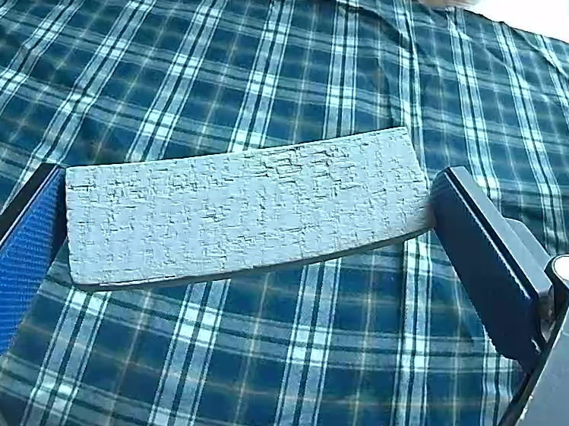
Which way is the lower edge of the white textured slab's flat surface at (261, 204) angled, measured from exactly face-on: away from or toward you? toward
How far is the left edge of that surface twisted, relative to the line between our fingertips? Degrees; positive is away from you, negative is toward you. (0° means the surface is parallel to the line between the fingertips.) -1
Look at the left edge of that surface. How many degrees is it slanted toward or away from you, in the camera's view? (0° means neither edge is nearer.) 4 deg toward
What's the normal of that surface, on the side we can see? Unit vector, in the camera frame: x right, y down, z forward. x=0.10, y=-0.32, z=-0.94
